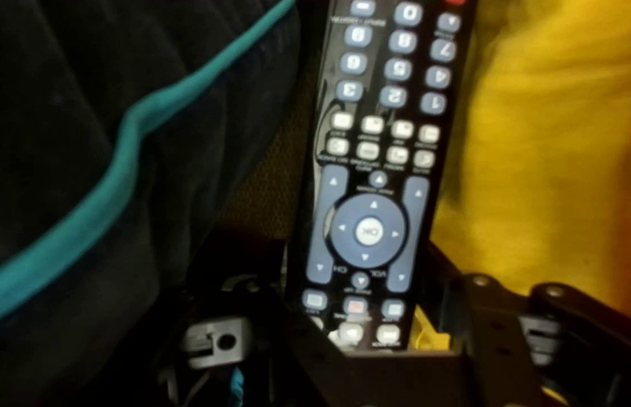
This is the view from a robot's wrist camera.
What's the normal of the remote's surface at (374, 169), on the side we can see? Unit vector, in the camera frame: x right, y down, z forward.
(0.07, 0.14, -0.99)

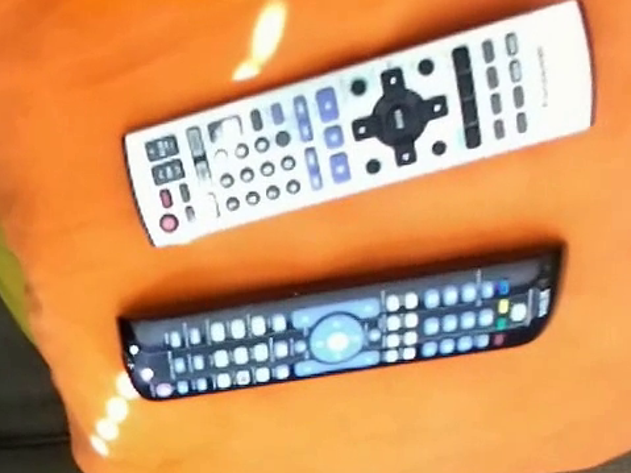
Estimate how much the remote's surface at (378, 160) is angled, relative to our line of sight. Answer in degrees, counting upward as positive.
-8

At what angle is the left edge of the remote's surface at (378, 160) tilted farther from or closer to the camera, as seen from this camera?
9 degrees closer

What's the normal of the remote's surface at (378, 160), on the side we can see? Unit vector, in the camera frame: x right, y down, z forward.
(0.09, 0.20, -0.98)

